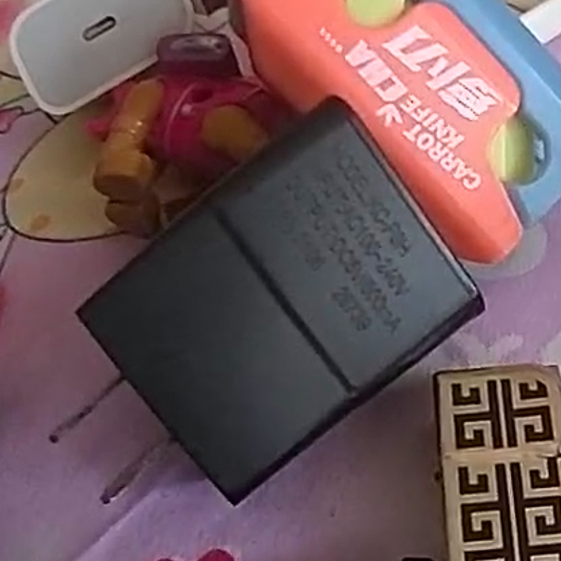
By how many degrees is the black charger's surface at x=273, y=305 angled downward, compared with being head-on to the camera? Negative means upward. 3
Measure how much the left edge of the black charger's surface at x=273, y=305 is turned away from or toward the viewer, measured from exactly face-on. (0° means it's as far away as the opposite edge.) toward by 7 deg
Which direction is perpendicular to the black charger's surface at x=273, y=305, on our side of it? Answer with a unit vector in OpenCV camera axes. x=0.12, y=0.03, z=-0.99
